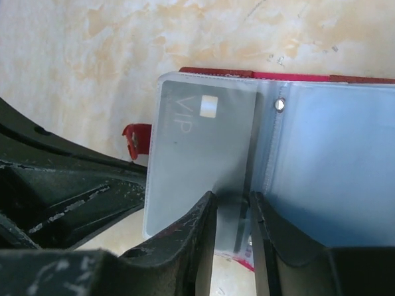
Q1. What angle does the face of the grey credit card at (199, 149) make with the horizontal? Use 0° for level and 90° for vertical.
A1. 23°

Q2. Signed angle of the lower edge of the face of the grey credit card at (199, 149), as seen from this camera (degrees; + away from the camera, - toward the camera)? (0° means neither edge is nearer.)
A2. 3

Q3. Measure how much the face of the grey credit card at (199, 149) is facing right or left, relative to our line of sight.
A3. Left by 22°

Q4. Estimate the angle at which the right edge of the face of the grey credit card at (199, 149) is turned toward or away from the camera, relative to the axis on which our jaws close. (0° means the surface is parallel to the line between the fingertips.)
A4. Toward the camera by 14°

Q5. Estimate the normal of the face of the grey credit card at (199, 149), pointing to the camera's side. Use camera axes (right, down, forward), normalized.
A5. (-0.38, 0.05, -0.92)

